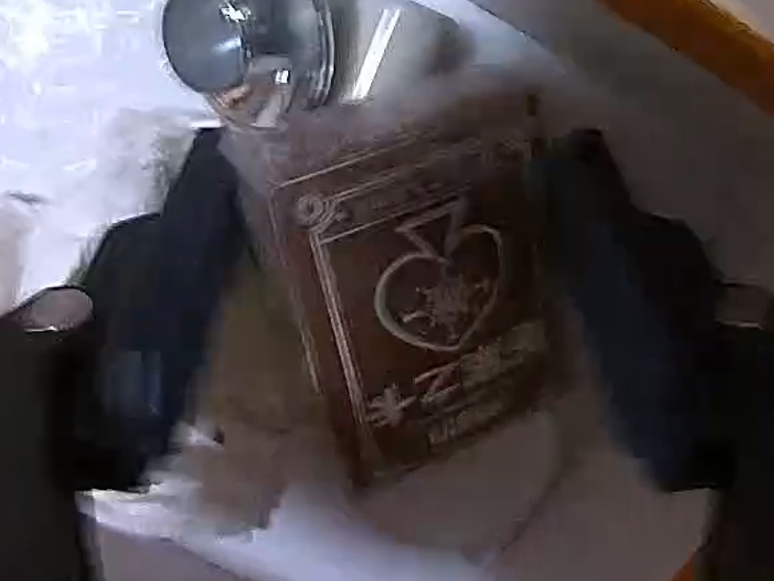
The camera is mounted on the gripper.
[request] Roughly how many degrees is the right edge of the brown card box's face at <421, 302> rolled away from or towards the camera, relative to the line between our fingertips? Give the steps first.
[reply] Normal (right, down, forward): (0.37, 0.36, -0.86)
Line between the fingertips: (1.00, 0.00, 0.00)
Result: 22° away
